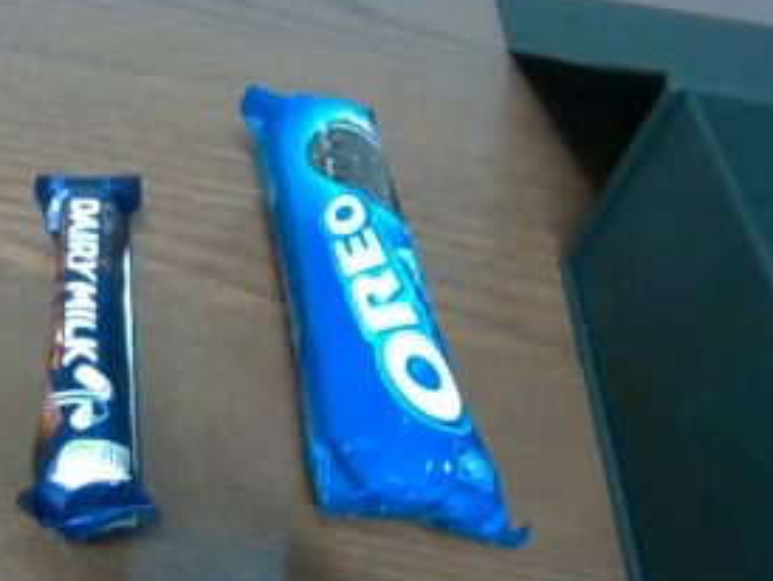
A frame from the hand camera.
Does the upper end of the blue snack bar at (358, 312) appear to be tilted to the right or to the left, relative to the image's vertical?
Left
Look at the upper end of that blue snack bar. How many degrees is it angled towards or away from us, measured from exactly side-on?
Away by 40°
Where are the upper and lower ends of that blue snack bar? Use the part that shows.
(297, 72) and (421, 562)
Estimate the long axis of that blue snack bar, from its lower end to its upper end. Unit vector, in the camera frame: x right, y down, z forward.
(-0.21, -0.76, 0.61)
